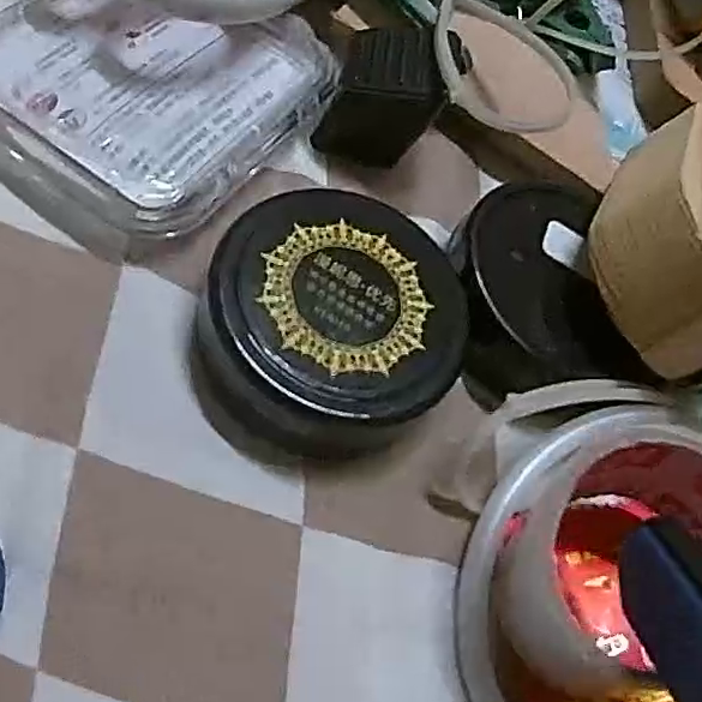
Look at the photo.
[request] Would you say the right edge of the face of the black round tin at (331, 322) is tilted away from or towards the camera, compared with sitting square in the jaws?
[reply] Away
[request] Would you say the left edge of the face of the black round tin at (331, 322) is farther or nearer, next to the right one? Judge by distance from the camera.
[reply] Nearer
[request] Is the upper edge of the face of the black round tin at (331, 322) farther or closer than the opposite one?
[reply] Farther
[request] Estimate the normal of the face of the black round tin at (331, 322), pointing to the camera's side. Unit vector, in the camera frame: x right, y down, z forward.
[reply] (0.31, -0.42, -0.85)
